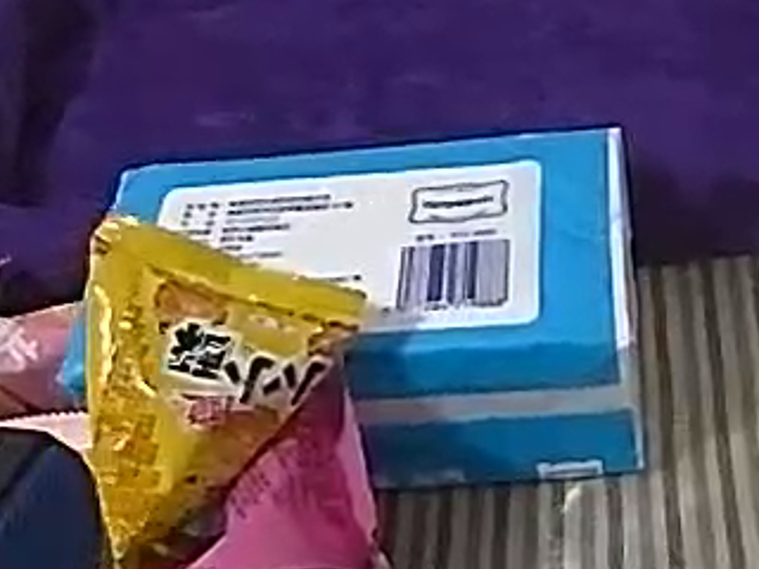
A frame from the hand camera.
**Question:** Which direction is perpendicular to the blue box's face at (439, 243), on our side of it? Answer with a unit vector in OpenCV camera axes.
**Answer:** [-0.19, -0.70, -0.69]

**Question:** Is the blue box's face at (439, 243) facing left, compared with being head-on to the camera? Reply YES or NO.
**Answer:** YES

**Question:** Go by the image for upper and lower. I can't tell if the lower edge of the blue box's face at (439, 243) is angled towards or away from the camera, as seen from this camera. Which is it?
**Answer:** towards the camera

